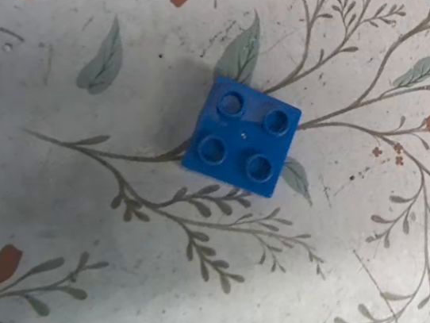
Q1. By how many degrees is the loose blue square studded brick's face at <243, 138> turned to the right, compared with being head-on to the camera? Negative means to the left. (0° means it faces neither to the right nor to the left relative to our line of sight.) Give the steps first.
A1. Normal (right, down, forward): [0.12, -0.01, -0.99]
Result: 10

